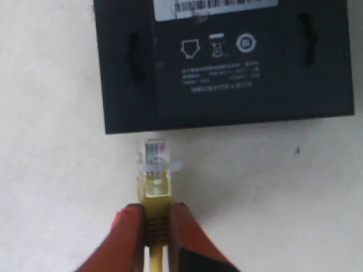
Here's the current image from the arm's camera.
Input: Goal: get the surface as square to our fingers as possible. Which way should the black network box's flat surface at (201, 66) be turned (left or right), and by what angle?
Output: turn it 7° right
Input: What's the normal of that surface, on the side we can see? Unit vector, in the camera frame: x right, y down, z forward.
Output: (-0.03, 0.07, -1.00)
